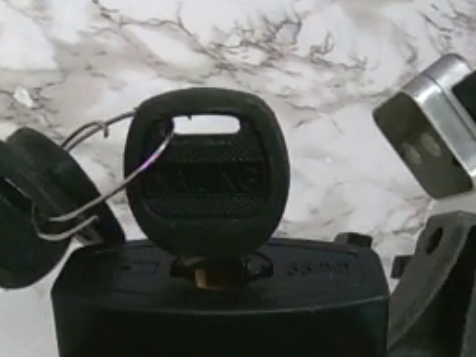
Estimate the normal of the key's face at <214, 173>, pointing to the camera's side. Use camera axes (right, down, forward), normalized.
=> x=-0.08, y=0.04, z=-1.00
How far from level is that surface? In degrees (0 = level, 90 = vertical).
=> 44°
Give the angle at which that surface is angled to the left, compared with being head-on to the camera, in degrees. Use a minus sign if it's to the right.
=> 6
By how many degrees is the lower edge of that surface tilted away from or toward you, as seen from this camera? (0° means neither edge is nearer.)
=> 2° away
